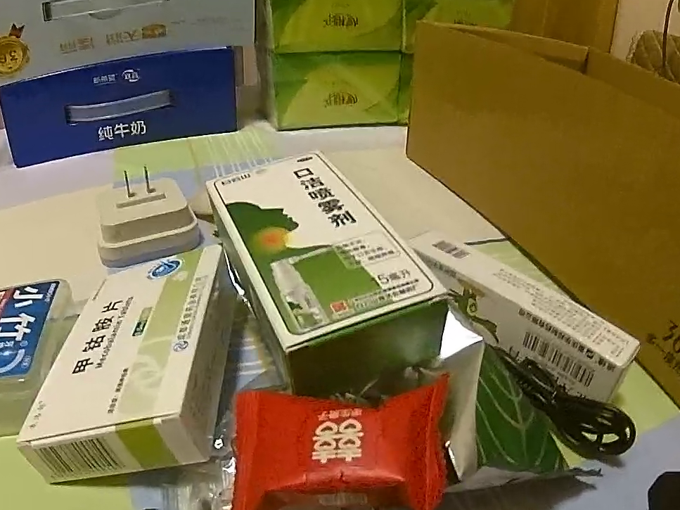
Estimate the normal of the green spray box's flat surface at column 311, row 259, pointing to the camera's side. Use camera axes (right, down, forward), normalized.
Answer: x=-0.05, y=-0.78, z=-0.62
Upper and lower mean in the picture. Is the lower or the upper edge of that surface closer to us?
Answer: Lower.
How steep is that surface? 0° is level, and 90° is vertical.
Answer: 10 degrees.
